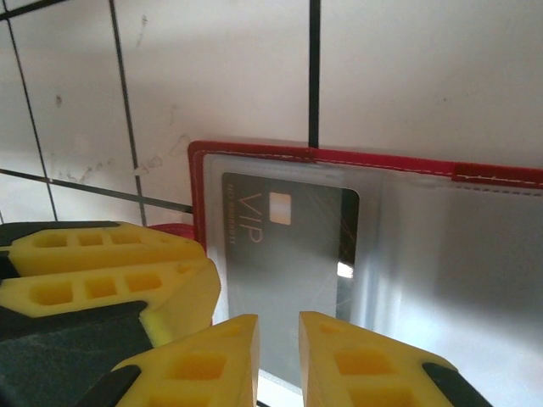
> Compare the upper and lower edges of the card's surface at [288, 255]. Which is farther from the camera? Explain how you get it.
Normal (right, down, forward): (-0.52, 0.30, -0.80)
Result: The lower edge
